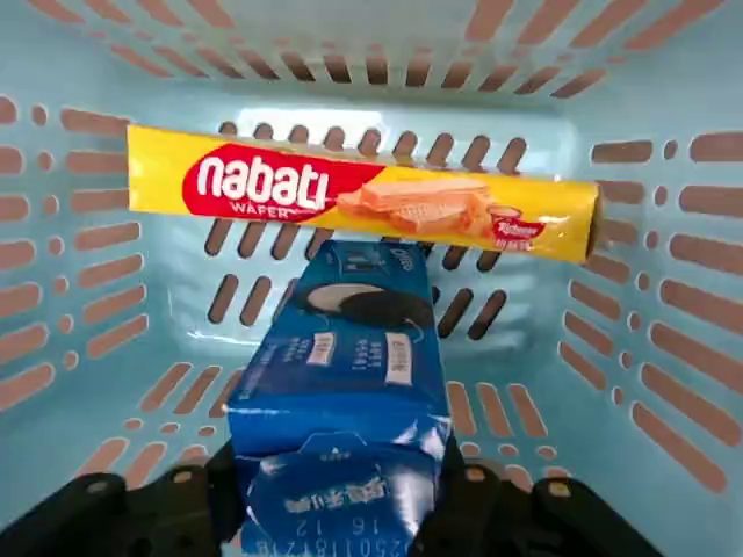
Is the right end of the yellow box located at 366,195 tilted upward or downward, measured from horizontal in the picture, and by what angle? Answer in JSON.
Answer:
{"direction": "down", "degrees": 8}
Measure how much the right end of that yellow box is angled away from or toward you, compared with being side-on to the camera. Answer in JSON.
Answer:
{"direction": "toward", "degrees": 5}
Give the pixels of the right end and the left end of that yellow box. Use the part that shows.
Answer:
595,228 and 127,161
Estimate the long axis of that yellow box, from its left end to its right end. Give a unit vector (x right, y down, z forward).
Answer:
x=0.99, y=0.15, z=-0.03
